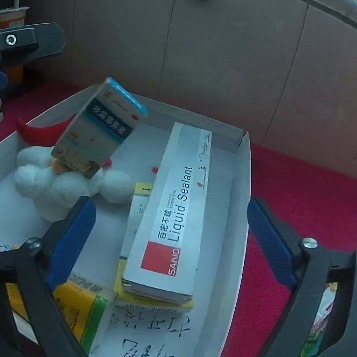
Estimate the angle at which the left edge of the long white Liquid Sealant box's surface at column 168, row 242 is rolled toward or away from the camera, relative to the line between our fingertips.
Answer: toward by 10°
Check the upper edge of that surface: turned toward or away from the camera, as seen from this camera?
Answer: away
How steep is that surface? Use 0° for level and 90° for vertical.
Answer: 1°
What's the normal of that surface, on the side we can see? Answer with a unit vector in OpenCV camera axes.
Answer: [0.20, -0.70, -0.69]
